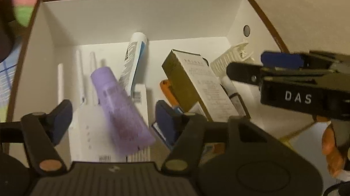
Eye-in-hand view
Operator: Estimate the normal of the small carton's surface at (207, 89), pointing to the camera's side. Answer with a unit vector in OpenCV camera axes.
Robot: [0.47, -0.61, -0.64]
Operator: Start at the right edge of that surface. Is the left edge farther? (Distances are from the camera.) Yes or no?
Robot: No
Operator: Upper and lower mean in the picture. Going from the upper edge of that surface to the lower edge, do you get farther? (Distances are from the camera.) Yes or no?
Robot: No
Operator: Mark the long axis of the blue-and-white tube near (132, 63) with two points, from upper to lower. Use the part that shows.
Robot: (140, 32) and (123, 94)
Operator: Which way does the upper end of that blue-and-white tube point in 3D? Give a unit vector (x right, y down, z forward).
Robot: [0.03, -0.74, 0.67]
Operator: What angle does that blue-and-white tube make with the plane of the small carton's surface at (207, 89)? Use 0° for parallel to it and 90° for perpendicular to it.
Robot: 2 degrees
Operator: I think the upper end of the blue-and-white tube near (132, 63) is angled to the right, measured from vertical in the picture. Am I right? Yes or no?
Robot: Yes
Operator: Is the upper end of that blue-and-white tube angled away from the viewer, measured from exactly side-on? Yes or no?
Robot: Yes
